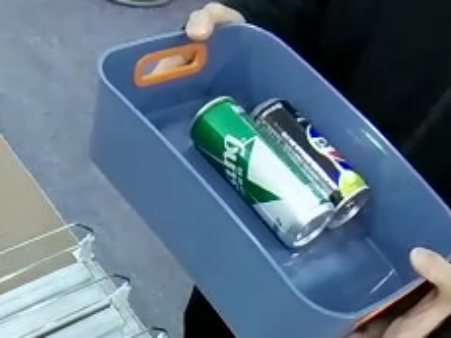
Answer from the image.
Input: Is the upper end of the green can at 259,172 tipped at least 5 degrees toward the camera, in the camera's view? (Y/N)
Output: N
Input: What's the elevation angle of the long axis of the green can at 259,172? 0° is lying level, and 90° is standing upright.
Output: 3 degrees
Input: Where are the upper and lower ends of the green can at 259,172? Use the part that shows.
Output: 201,108 and 314,237
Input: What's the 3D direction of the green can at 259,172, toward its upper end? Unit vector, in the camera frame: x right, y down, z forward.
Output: [-0.61, -0.71, 0.35]
